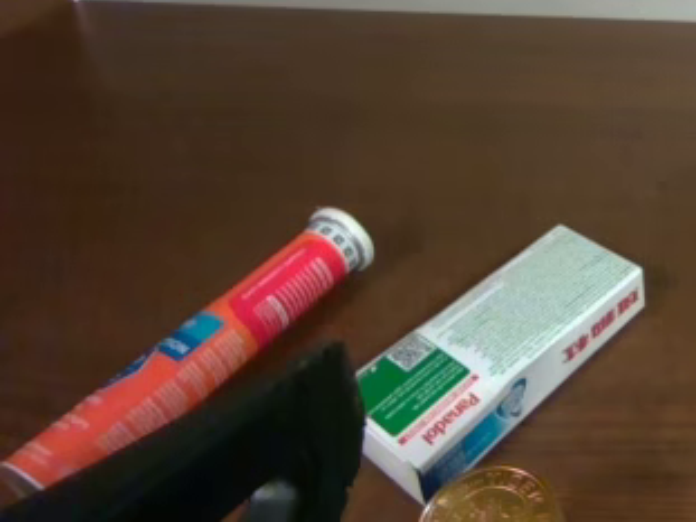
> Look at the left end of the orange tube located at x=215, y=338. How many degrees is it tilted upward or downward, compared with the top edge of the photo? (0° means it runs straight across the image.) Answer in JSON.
{"direction": "down", "degrees": 39}
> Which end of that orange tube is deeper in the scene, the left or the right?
the right end
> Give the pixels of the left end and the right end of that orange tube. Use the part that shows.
x=21, y=493 and x=357, y=222
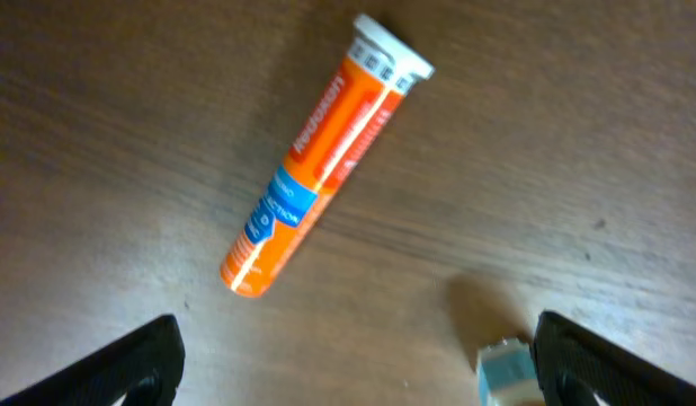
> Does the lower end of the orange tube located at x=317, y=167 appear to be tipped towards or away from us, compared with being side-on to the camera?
away
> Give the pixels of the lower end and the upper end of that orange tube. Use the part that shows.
x=233, y=291 and x=402, y=42
